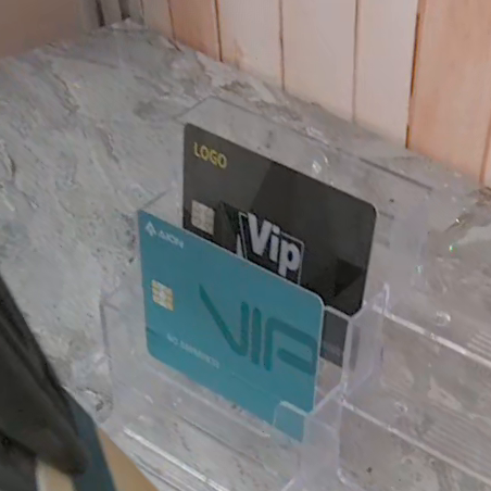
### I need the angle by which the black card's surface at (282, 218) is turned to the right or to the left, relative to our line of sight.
39° left.

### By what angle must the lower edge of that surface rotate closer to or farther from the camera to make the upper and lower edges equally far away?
Turn it 10° closer to the camera.

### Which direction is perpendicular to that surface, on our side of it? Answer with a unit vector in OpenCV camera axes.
x=-0.66, y=0.17, z=-0.74

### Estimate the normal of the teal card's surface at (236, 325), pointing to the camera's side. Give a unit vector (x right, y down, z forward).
x=-0.67, y=0.23, z=-0.71

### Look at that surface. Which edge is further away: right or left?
Left.

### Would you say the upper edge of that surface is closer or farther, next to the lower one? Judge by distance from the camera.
Closer.

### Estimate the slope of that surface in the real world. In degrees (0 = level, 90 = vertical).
80°.

